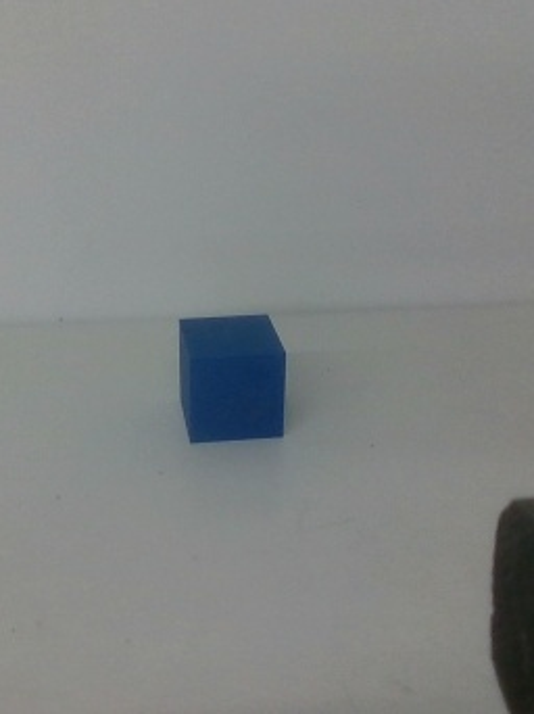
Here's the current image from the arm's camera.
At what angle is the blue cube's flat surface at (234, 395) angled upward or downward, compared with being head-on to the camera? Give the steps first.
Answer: Normal (right, down, forward): [0.15, 0.53, -0.83]
Result: down by 35°
